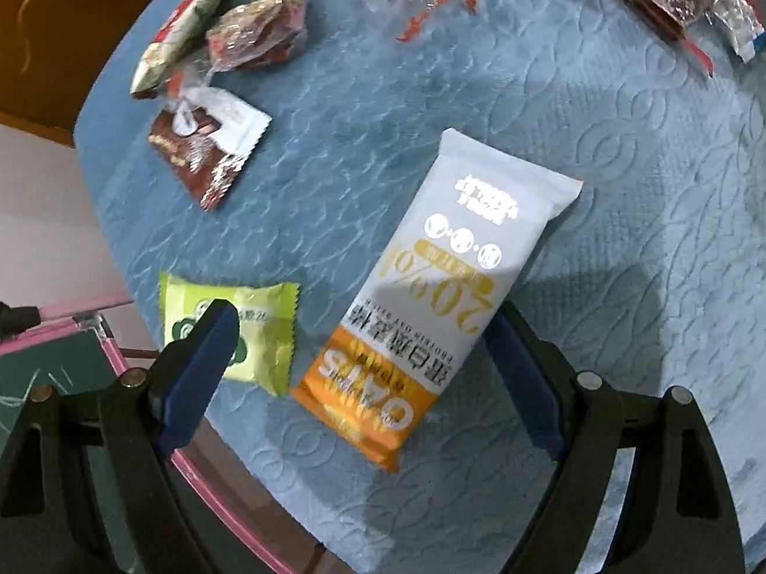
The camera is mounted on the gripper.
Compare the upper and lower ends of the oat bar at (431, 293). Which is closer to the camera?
upper

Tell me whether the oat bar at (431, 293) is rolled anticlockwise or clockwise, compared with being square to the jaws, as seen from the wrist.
clockwise

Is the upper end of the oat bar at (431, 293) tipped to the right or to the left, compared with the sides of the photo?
right

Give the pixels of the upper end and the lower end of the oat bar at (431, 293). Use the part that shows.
(513, 141) and (334, 437)

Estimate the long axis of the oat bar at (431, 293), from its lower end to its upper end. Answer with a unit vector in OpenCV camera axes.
x=0.50, y=-0.85, z=-0.19

